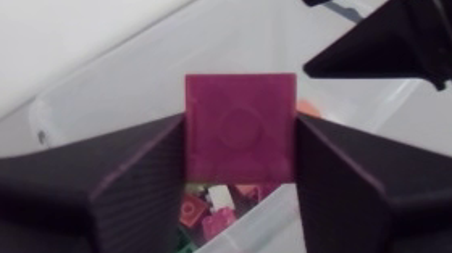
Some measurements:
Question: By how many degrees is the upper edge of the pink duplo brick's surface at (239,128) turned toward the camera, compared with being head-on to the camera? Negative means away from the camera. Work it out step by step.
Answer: Normal (right, down, forward): [-0.05, 0.10, -0.99]
Result: 6

